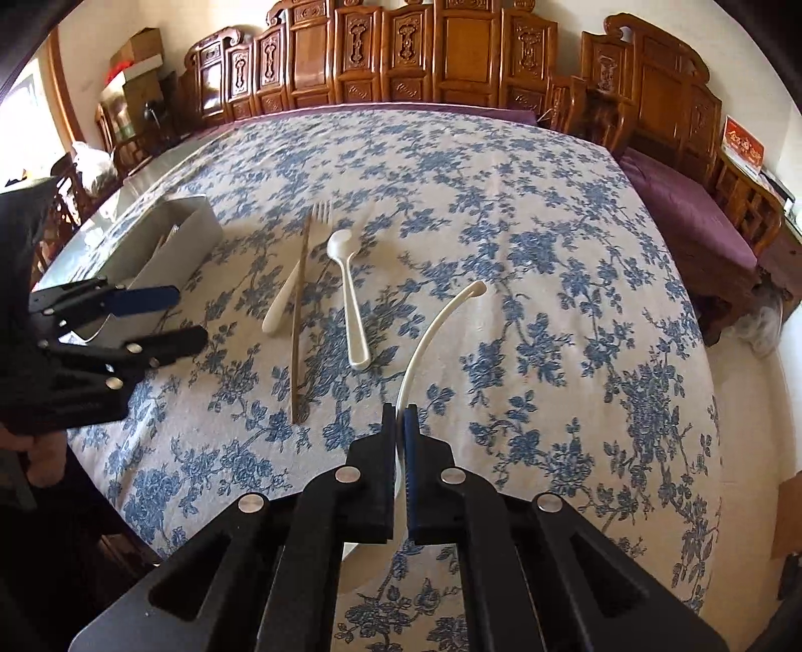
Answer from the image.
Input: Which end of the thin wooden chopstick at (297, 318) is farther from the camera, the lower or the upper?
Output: upper
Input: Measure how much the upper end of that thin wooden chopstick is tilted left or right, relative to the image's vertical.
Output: right by 4°
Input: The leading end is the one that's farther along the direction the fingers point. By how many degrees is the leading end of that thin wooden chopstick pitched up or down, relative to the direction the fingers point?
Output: up by 43°
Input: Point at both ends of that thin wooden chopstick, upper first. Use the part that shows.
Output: (309, 213) and (293, 423)
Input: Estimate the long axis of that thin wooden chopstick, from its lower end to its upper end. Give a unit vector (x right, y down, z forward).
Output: x=-0.13, y=-0.82, z=0.56
